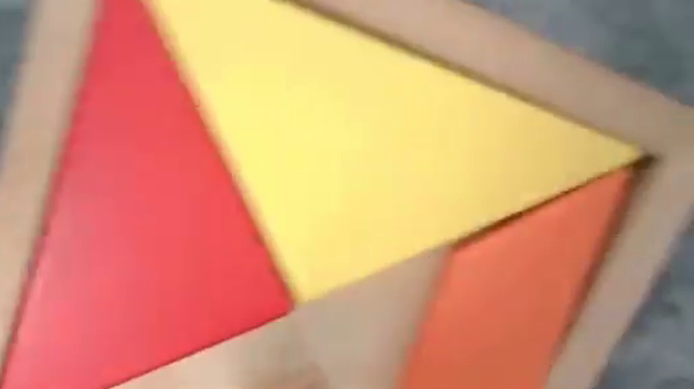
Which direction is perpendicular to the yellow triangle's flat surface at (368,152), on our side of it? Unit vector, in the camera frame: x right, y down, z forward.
(0.10, 0.08, -0.99)
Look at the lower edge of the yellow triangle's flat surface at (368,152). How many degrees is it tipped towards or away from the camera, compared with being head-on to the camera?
Away from the camera by 1°
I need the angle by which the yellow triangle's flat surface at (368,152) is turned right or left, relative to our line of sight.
Right by 8°
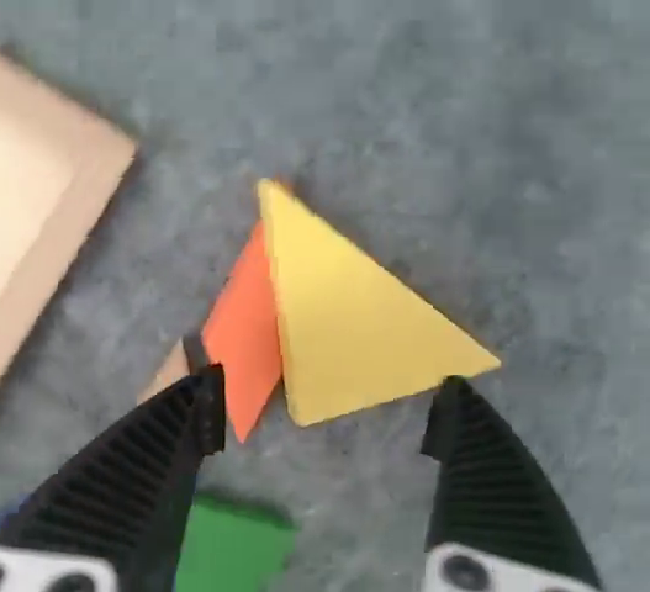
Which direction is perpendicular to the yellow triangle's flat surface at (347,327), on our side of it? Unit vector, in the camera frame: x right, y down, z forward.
(0.23, 0.25, -0.94)
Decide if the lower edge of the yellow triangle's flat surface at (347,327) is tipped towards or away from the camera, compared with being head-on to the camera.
Away from the camera
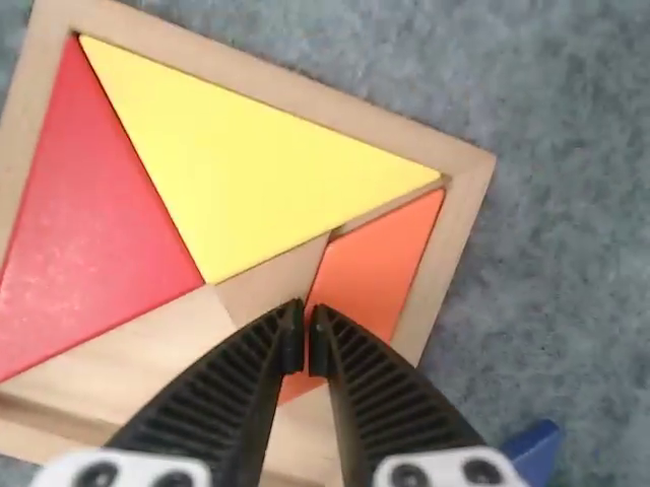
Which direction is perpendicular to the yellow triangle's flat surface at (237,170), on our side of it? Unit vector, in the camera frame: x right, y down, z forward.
(0.05, 0.13, -0.99)
